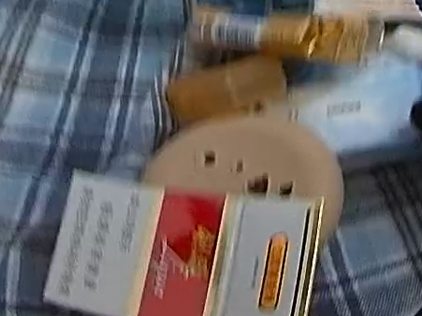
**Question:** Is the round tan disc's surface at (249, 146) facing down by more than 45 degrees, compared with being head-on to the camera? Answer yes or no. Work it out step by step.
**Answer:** Normal (right, down, forward): [-0.22, -0.40, -0.89]
Result: no

